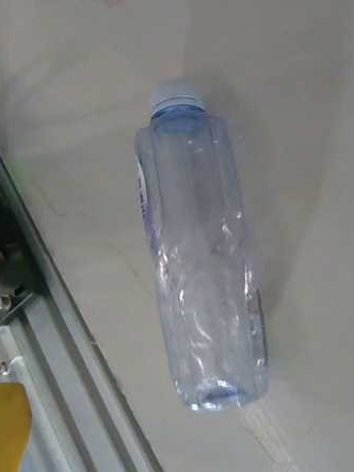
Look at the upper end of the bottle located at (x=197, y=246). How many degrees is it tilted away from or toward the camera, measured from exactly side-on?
away by 10°

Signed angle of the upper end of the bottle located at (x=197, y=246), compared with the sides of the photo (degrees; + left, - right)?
8

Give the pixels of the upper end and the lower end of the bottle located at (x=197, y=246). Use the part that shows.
(x=175, y=79) and (x=220, y=409)

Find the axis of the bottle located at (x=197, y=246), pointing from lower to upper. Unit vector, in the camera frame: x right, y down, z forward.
(-0.12, -0.97, 0.18)

